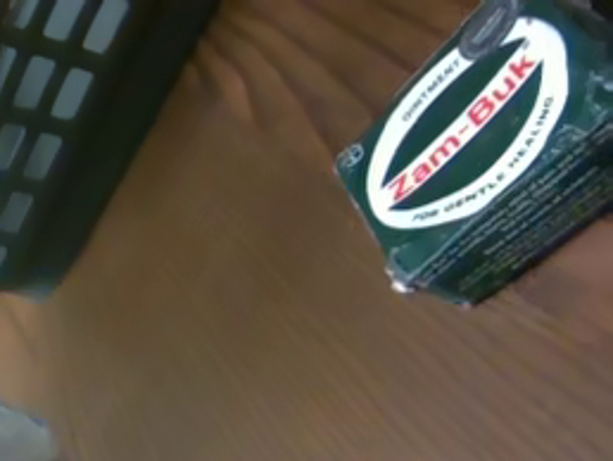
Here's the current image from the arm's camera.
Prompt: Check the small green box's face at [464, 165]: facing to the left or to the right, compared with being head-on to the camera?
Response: Left.

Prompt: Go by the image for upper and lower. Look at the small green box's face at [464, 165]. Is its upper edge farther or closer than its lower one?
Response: Farther.

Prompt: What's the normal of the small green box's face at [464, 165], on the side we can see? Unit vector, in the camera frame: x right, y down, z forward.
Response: (-0.75, -0.34, -0.56)

